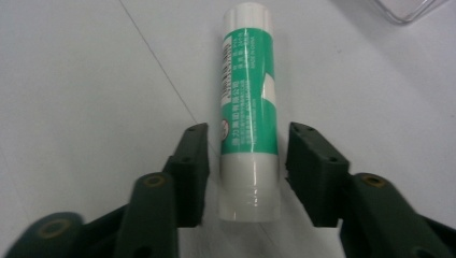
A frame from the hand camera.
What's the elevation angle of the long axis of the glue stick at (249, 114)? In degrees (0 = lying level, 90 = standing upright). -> 0°
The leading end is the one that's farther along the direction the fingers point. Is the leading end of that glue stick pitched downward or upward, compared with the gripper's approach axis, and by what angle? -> Up by 59°
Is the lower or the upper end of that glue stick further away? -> Upper
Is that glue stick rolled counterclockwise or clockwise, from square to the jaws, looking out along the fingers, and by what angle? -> 0°
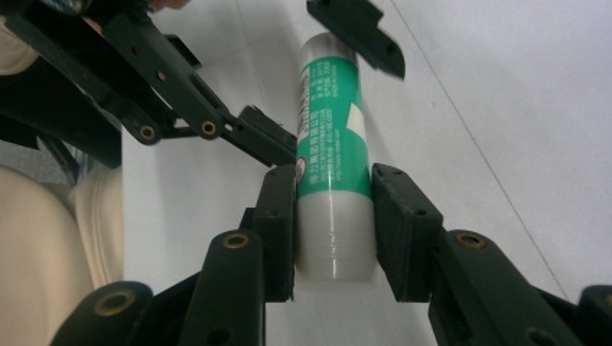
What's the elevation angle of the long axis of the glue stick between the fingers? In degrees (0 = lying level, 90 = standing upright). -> 7°
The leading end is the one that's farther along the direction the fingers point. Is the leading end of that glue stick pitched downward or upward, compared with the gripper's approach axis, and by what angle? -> Up by 45°
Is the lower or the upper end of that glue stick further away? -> Upper
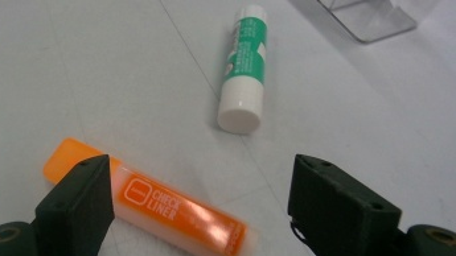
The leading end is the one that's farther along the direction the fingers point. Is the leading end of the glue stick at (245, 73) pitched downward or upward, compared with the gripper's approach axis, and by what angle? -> Up by 47°
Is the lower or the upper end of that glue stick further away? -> Upper
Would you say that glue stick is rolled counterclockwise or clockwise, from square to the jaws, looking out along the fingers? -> CW
